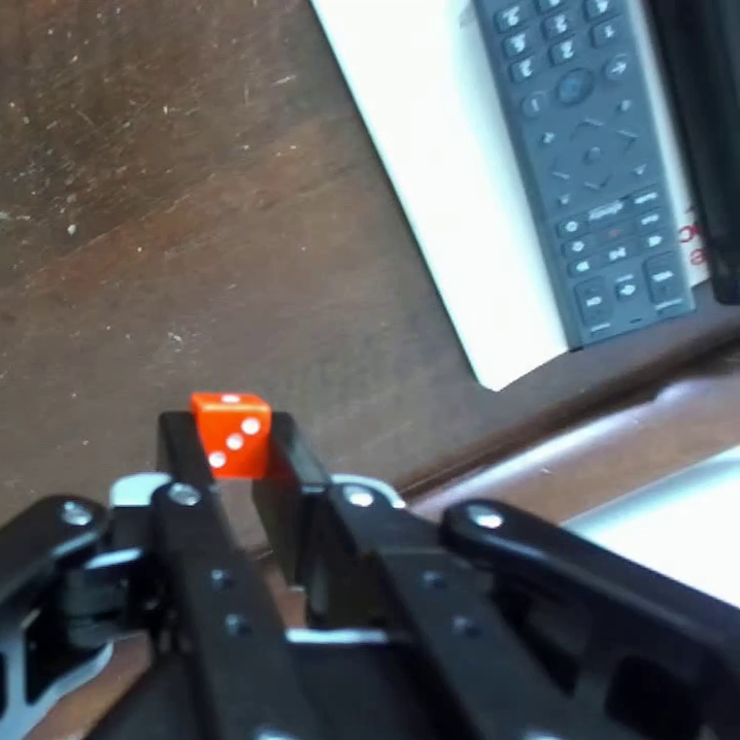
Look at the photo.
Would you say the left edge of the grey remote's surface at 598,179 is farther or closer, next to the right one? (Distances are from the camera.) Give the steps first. Normal (right, down, forward): x=0.15, y=0.46, z=-0.87
Result: closer
